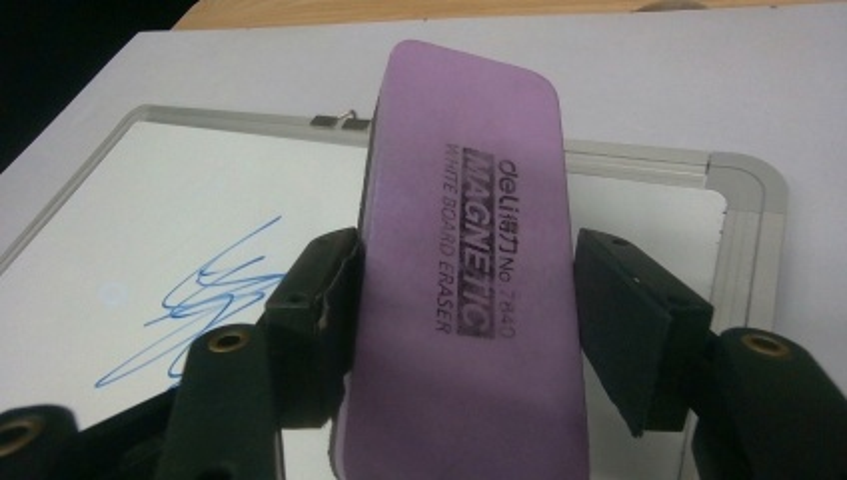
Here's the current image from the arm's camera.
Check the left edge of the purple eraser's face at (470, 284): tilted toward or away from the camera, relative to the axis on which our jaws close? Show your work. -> Normal (right, down, forward): x=0.18, y=-0.38, z=-0.91
Line between the fingertips: x=1.00, y=0.01, z=0.01
Result: Toward the camera
